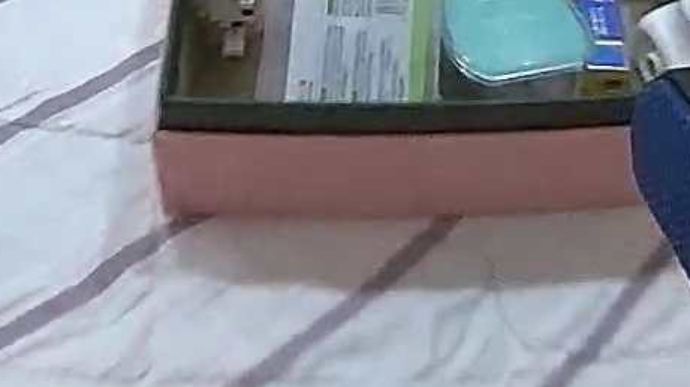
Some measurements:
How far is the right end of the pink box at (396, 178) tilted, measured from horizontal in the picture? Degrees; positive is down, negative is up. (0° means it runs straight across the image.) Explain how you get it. Ends: right (639, 165); left (153, 174)
Result: -1
